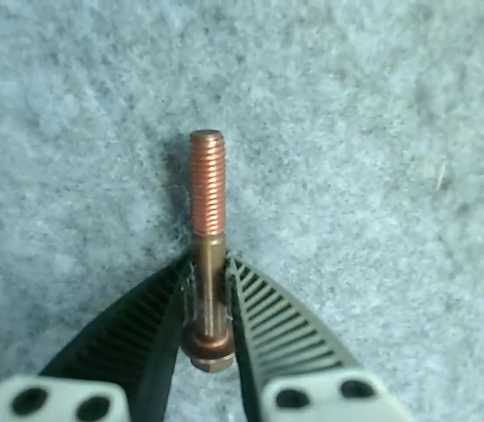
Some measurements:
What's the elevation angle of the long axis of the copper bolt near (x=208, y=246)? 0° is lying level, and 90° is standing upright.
2°
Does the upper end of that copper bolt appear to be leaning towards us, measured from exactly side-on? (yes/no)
yes
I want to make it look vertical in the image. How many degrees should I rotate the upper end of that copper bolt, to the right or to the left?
turn it 1° right
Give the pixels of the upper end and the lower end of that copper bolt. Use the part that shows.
(x=207, y=129) and (x=209, y=371)
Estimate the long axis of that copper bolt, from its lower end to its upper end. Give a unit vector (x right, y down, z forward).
(0.02, -0.93, -0.38)
